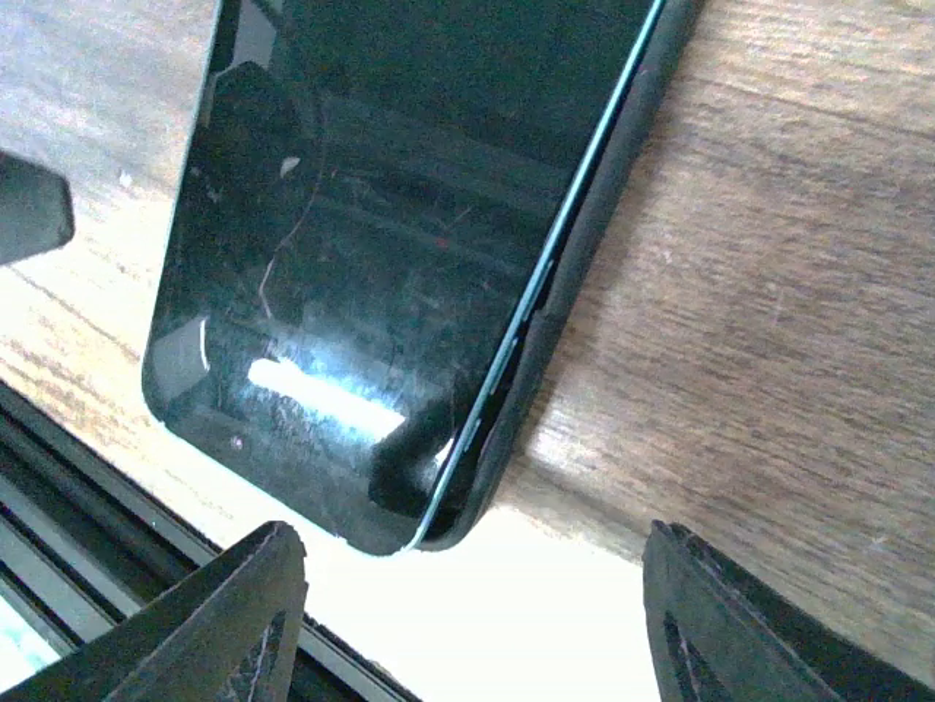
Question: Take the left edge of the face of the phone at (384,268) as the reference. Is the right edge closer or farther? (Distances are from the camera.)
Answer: Closer

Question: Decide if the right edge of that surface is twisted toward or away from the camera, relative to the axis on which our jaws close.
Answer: Toward

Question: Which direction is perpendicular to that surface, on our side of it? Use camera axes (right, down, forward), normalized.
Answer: x=-0.32, y=0.18, z=-0.93

